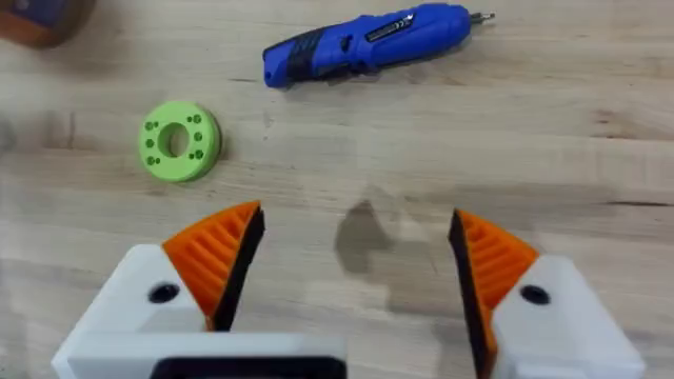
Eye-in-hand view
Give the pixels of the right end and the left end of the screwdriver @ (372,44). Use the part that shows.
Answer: (493,17) and (261,70)
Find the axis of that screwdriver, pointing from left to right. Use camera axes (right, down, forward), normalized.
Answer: x=0.97, y=-0.15, z=-0.21
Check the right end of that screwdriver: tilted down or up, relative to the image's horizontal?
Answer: up
